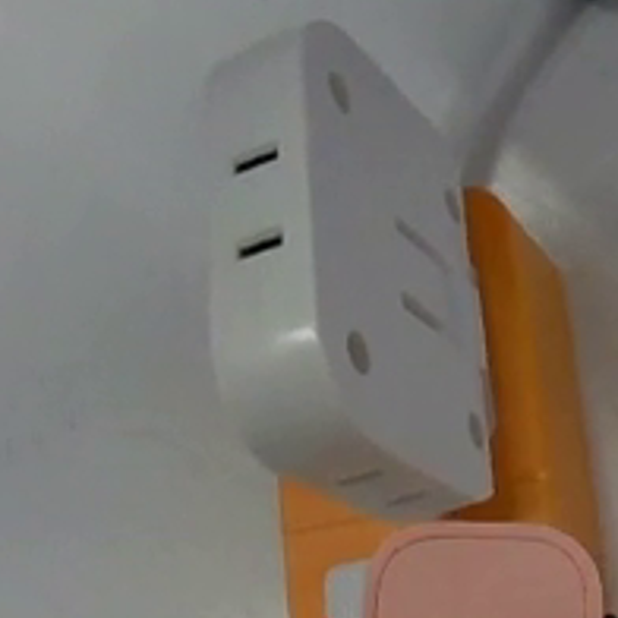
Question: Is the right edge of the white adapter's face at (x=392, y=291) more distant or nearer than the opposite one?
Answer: more distant

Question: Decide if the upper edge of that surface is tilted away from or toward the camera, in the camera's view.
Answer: away

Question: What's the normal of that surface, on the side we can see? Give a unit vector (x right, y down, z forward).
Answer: (0.79, -0.32, -0.52)

